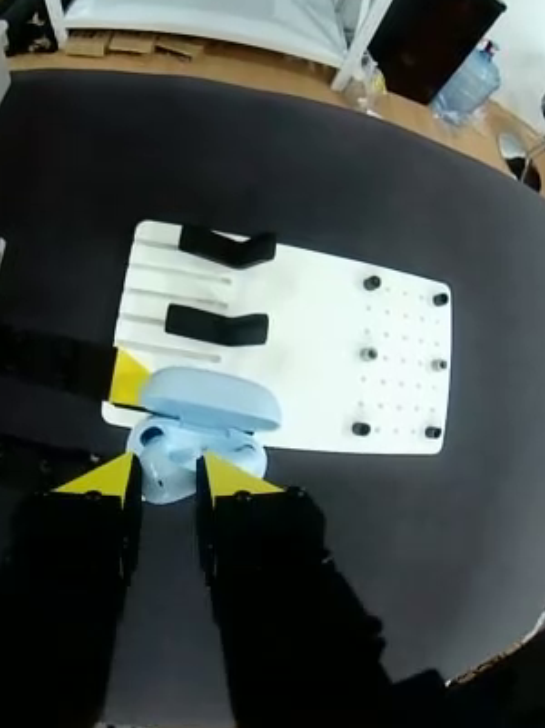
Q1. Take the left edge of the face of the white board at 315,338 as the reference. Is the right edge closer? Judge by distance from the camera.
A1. no

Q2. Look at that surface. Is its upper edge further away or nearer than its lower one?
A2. further away

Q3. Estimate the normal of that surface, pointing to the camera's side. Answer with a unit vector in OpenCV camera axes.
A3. [0.29, -0.07, -0.95]

